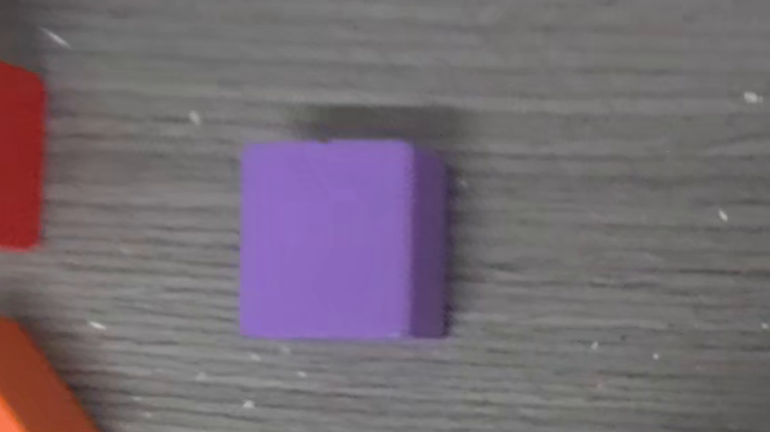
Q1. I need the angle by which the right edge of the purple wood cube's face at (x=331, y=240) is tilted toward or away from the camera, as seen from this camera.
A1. 28° toward the camera

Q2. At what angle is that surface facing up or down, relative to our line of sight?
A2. 5° up

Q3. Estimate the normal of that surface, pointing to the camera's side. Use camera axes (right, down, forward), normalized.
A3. [-0.43, -0.11, -0.90]

